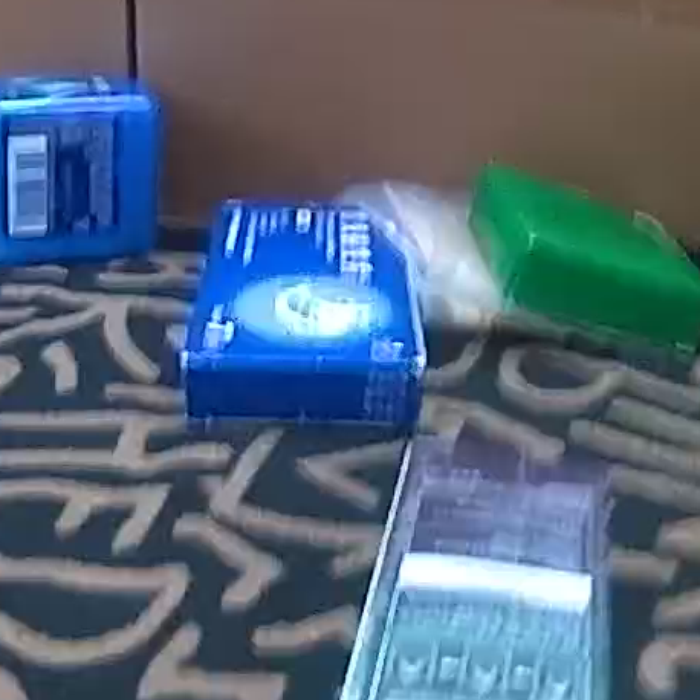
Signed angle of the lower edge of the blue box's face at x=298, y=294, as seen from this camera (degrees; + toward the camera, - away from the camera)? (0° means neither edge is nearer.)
66

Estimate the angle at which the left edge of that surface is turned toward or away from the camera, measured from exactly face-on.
4° toward the camera

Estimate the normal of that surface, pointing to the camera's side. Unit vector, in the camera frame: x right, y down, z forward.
x=0.05, y=-0.89, z=-0.44

